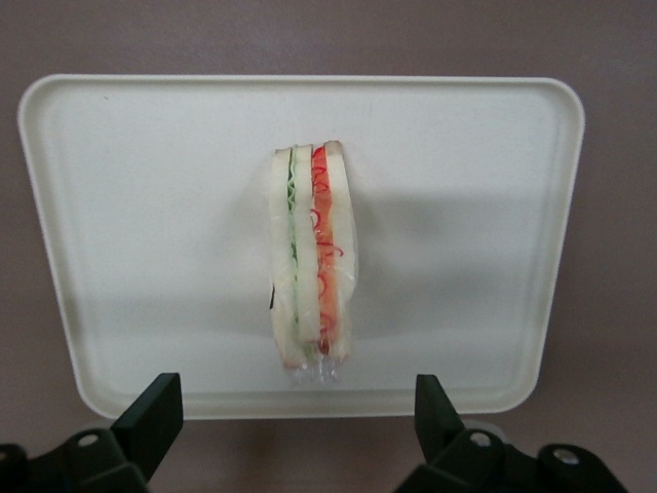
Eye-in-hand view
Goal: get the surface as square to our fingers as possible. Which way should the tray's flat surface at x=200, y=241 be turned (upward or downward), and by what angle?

turn it up by 8°

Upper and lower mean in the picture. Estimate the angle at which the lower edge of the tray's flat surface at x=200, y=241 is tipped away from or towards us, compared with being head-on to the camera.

away by 17°

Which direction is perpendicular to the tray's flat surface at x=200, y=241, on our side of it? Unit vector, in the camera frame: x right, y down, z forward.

(0.02, 0.29, -0.96)

